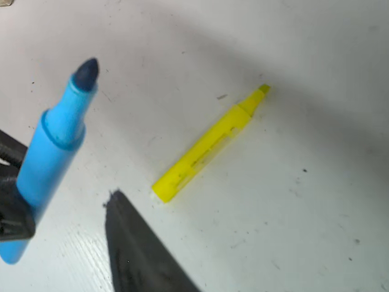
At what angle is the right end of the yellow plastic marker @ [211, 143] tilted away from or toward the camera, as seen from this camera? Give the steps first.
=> Ends: right [268, 85]; left [157, 196]
Axis, left to right (right, down, forward): (0.70, -0.71, 0.01)
Result: Away from the camera by 3 deg.
